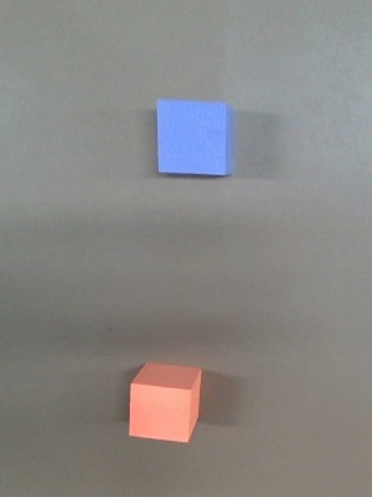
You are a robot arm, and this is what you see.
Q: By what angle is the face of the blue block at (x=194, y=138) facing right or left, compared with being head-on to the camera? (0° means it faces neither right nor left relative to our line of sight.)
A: 9° left
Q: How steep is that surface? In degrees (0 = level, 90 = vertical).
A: 2°
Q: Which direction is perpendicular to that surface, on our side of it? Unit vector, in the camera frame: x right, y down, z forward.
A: (-0.18, 0.19, -0.96)
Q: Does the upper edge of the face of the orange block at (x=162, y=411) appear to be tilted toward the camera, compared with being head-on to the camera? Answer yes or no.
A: yes
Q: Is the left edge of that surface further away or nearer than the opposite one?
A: further away
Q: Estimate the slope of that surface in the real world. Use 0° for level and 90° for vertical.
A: 1°
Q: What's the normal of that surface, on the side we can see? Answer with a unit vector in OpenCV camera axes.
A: (-0.20, 0.14, -0.97)
